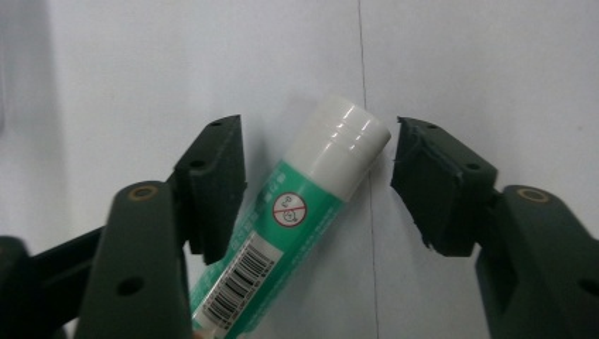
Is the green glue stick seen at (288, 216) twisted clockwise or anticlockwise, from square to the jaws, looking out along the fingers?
Clockwise
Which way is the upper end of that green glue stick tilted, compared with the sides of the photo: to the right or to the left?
Right
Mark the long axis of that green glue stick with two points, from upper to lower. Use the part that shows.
(359, 107) and (209, 338)
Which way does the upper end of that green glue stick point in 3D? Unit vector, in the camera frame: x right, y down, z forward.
[0.54, -0.84, -0.03]
